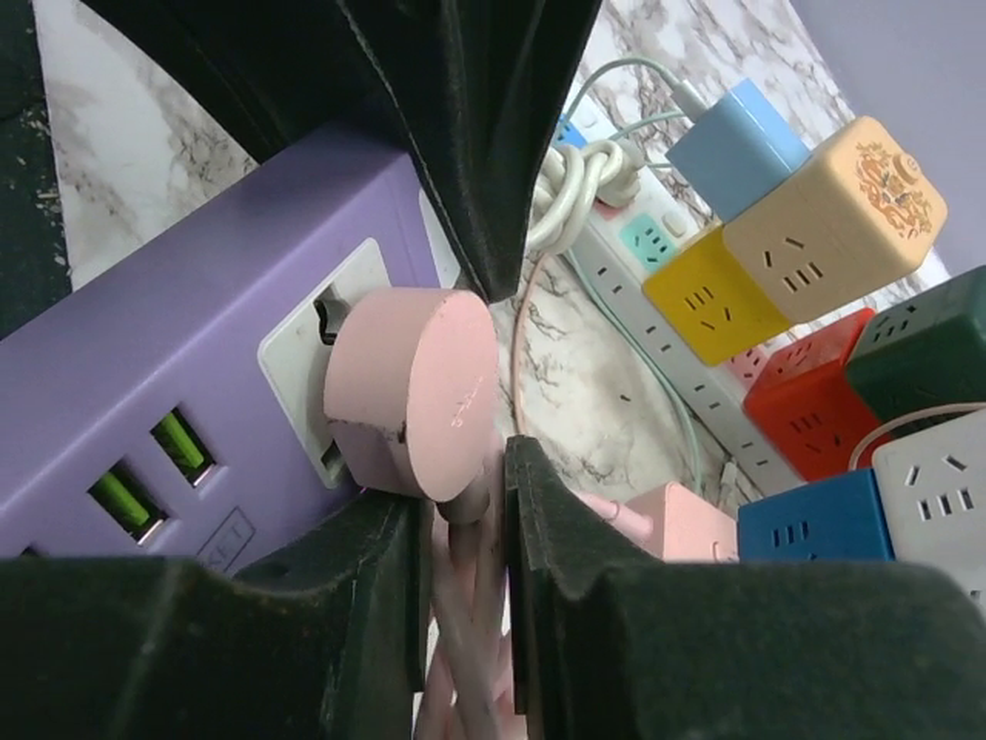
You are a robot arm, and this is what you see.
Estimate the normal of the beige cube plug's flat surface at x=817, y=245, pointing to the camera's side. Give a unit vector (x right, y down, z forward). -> [-0.66, 0.55, -0.52]
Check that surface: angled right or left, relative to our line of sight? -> left
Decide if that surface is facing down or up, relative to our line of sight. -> down
